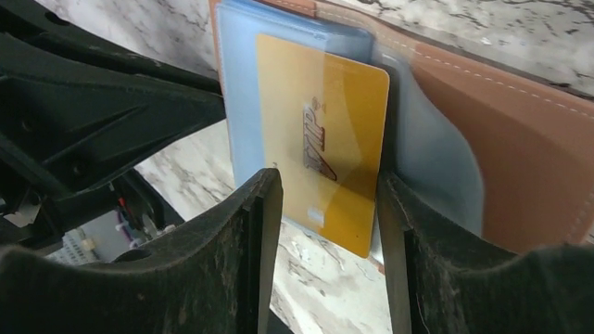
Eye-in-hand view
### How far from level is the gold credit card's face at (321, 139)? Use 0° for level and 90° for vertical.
7 deg

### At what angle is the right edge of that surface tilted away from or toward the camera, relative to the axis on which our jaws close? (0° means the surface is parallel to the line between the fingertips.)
34 deg toward

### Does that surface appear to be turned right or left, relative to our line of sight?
left

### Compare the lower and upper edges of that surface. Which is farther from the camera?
lower

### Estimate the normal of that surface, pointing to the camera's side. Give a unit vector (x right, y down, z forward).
x=-0.64, y=0.47, z=-0.61

